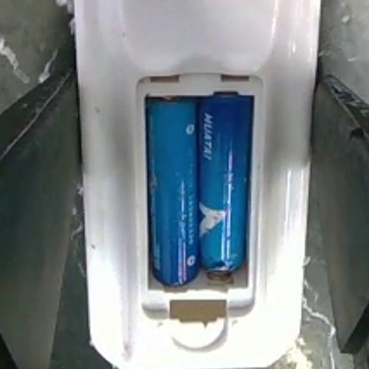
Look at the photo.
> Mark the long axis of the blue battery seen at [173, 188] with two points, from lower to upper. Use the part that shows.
[175, 285] and [172, 98]
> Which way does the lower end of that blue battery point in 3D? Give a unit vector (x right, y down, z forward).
(0.02, 0.86, 0.51)
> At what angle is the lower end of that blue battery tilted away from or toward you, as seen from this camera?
32 degrees away
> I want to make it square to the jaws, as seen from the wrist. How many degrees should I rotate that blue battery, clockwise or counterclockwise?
Turn it 1 degree CW
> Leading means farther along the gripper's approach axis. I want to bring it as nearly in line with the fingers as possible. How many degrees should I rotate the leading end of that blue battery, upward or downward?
Turn it 56 degrees down
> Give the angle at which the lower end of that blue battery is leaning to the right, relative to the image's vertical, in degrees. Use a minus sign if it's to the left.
1
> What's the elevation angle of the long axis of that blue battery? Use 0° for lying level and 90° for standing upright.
1 degree
